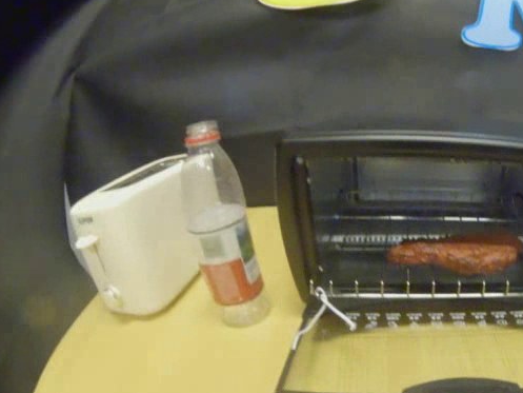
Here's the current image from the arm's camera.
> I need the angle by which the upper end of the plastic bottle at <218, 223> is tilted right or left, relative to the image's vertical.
14° left.
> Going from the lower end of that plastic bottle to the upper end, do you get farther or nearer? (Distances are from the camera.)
Nearer.
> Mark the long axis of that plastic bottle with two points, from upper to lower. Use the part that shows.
<203, 121> and <251, 323>
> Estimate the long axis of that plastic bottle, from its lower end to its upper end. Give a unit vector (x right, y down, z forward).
x=-0.17, y=-0.96, z=-0.22
